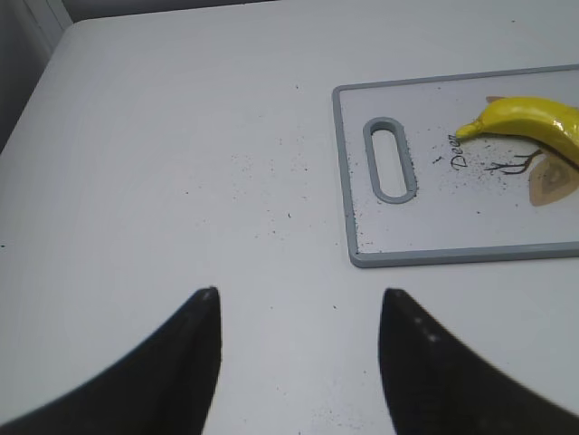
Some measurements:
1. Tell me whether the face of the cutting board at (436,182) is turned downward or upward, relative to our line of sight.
up
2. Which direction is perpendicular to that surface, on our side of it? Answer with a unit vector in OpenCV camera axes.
x=-0.10, y=-0.57, z=-0.81
